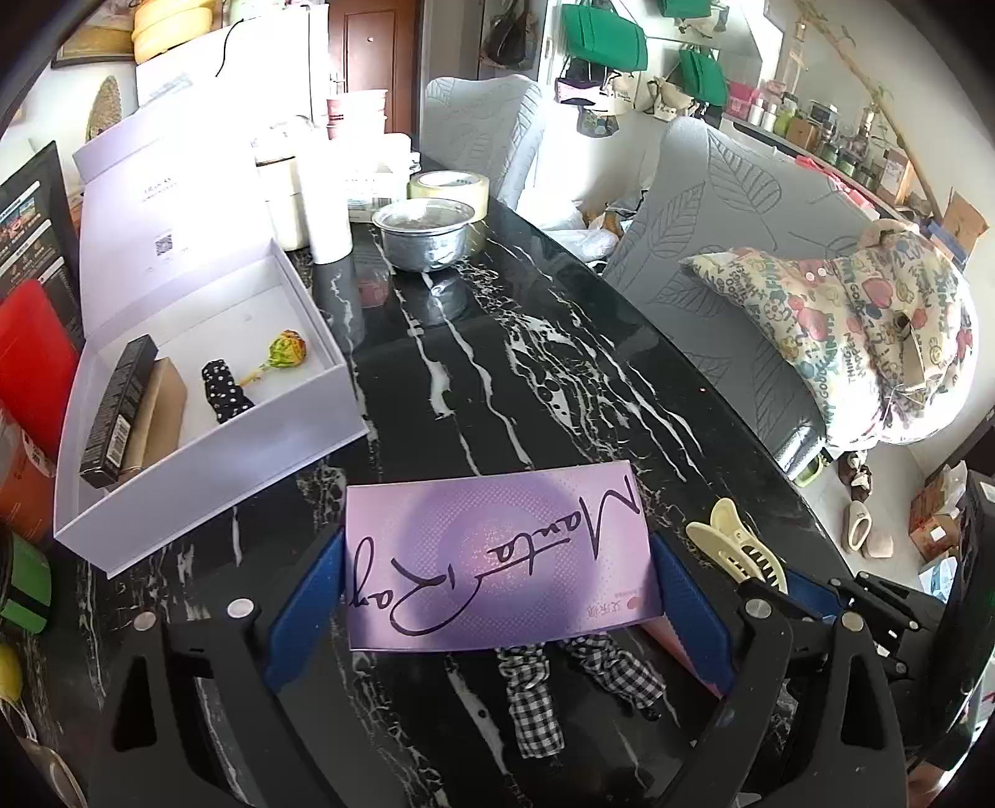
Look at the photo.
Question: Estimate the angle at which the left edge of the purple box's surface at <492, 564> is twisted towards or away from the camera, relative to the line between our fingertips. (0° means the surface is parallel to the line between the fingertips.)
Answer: towards the camera by 1 deg

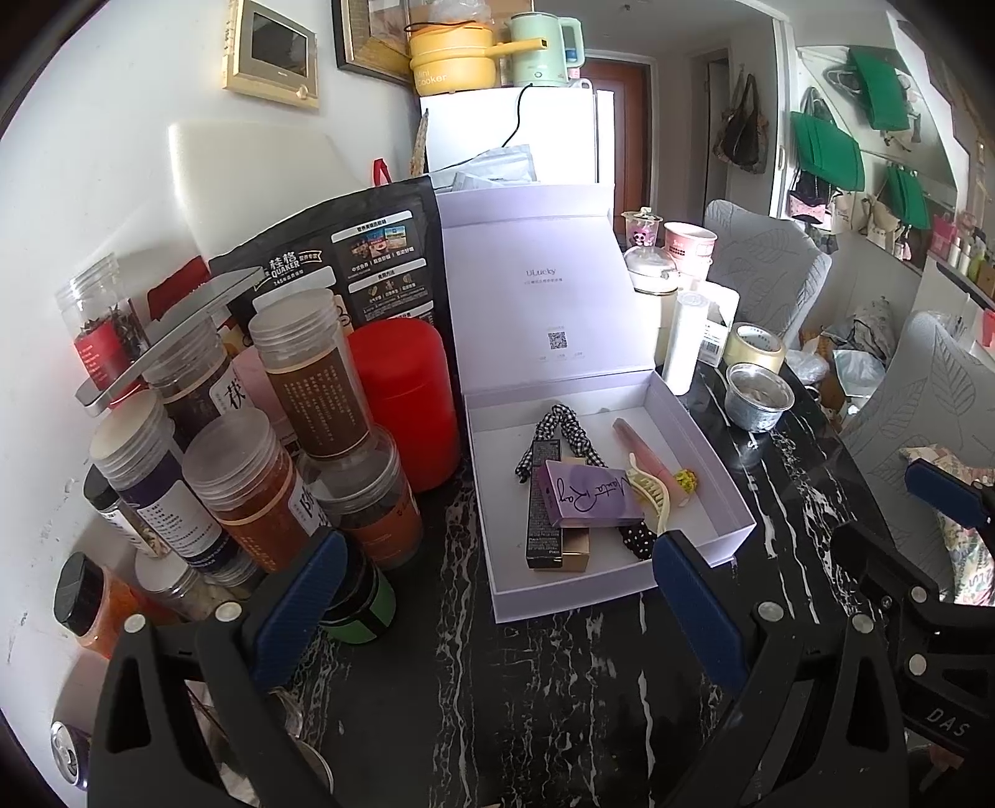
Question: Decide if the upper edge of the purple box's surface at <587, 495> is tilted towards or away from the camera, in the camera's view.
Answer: away from the camera

